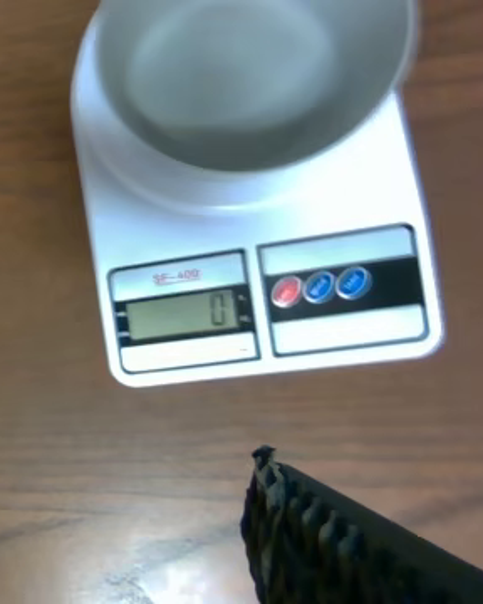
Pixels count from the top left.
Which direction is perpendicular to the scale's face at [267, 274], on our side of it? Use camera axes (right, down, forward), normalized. (0.19, 0.01, -0.98)
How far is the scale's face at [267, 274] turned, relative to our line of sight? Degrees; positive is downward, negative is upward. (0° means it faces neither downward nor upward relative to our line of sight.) -2
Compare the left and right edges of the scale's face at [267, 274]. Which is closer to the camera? left
